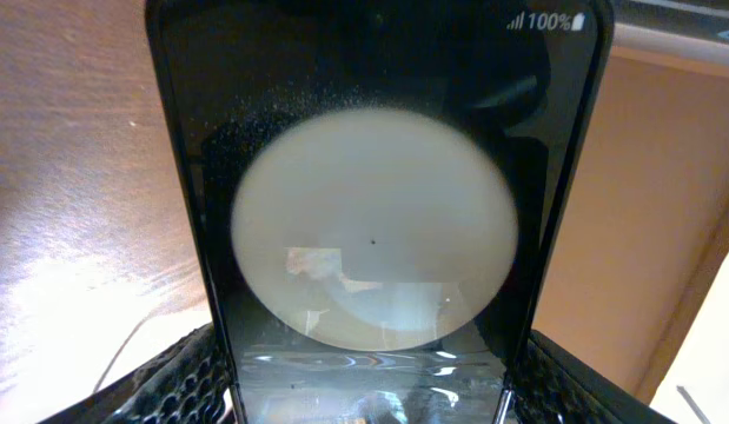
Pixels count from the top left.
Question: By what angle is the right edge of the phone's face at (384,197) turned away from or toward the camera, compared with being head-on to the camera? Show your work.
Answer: Normal (right, down, forward): [-0.05, 0.43, -0.90]
Result: 0°.

